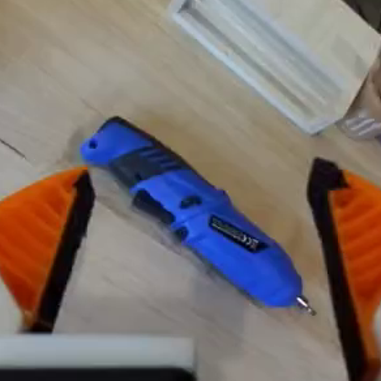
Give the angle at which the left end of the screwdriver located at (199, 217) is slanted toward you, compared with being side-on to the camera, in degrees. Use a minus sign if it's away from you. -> 6
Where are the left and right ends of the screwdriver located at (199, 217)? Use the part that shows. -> (96, 127) and (308, 311)
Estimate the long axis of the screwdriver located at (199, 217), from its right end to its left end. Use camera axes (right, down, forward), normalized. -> [-0.75, -0.65, -0.05]
